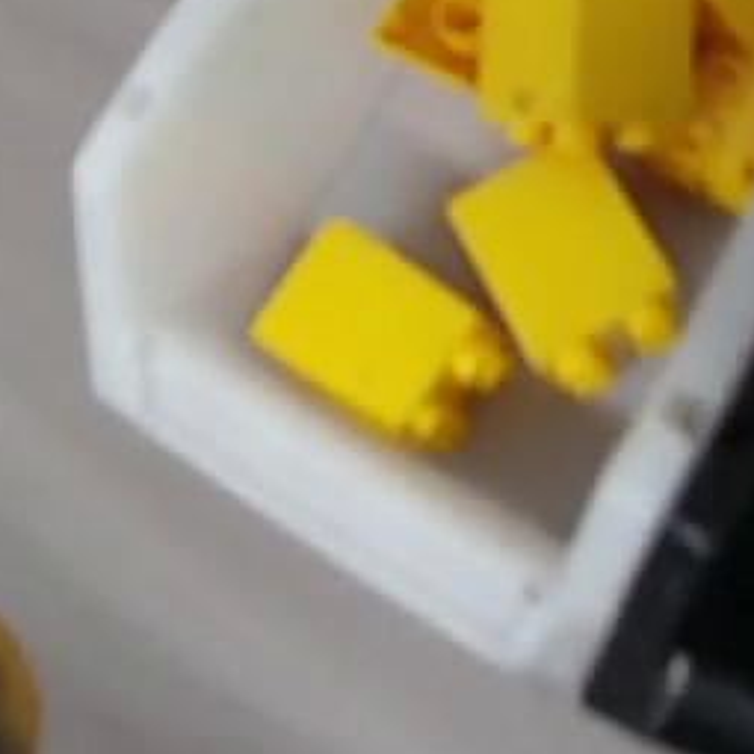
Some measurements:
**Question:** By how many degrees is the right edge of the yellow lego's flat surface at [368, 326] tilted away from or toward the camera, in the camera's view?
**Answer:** Toward the camera by 18 degrees.

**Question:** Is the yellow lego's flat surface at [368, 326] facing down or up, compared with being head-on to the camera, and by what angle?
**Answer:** Up by 10 degrees.

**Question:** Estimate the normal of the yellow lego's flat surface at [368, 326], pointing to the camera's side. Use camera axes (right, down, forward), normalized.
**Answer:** (-0.29, -0.13, -0.95)

